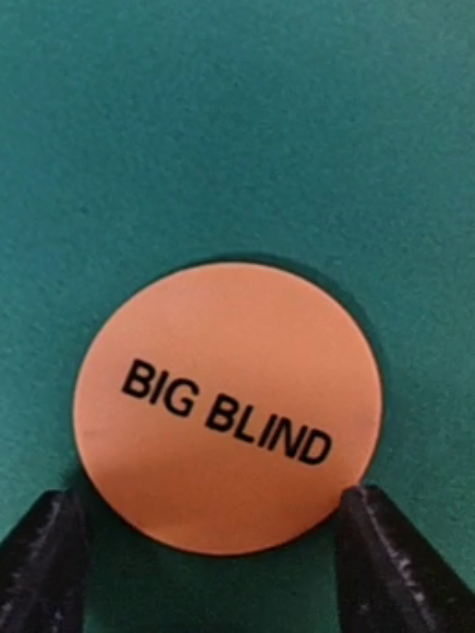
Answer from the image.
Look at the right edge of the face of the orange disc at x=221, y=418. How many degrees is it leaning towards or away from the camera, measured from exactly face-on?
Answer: away by 4 degrees
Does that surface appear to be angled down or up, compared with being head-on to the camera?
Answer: down
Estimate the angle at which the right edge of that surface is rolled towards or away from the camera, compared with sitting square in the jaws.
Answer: away by 3 degrees
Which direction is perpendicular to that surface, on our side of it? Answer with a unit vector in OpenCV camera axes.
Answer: [0.10, 0.09, -0.99]
